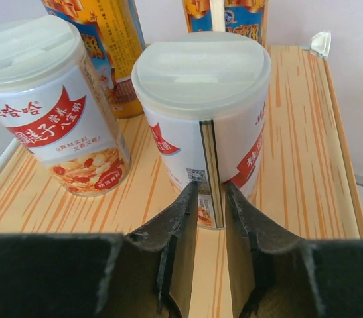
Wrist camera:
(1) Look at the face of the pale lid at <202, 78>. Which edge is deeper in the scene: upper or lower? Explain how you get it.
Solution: Normal (right, down, forward): [-0.17, -0.56, -0.81]
Result: upper
